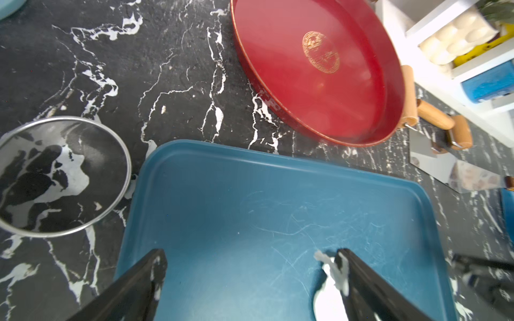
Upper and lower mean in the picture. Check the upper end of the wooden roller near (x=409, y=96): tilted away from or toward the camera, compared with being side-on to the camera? away from the camera
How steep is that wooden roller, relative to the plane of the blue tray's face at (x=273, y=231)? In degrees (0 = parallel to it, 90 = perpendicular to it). 0°
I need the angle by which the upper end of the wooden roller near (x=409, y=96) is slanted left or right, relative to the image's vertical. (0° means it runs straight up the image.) 2° left
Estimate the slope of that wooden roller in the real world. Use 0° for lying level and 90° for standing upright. 0°
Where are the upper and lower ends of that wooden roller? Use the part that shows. (x=408, y=63) and (x=410, y=127)
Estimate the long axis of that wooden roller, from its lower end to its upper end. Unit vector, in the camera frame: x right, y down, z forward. x=0.31, y=-0.88, z=0.37
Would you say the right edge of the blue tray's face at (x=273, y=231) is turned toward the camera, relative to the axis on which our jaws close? no
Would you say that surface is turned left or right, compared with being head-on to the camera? right
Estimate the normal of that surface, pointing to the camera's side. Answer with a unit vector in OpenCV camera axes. x=0.37, y=-0.25, z=-0.90
